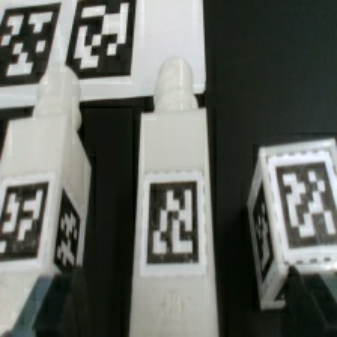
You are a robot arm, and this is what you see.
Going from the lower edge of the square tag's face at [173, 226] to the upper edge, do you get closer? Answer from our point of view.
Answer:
No
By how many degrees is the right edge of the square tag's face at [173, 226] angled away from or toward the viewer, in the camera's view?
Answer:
5 deg toward the viewer
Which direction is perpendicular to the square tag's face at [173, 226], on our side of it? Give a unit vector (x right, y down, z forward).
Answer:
(-0.10, -0.53, -0.84)
